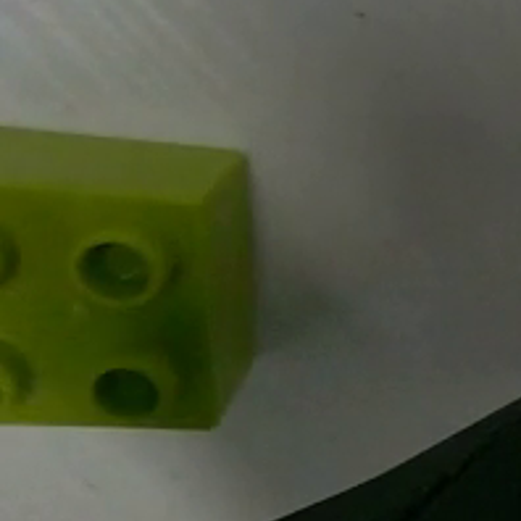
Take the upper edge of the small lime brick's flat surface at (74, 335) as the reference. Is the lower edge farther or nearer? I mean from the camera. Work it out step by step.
Normal (right, down, forward): x=-0.28, y=0.36, z=-0.89
Result: farther
